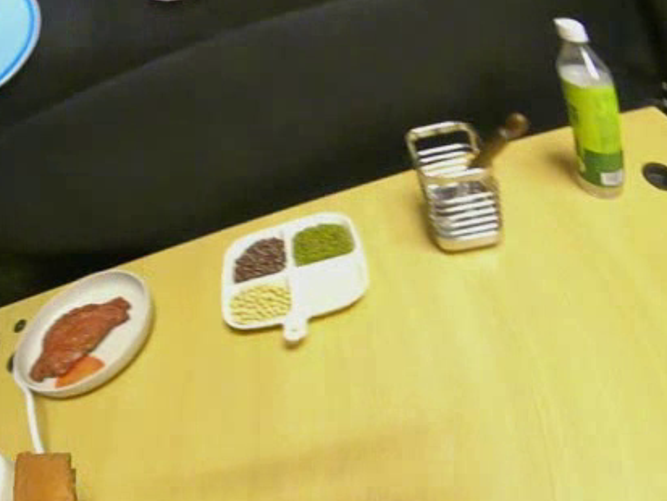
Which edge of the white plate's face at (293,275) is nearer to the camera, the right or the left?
Right.
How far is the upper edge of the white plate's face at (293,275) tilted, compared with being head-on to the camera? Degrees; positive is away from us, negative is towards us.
46
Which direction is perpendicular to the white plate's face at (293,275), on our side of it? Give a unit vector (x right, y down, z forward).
x=-0.29, y=-0.71, z=-0.64
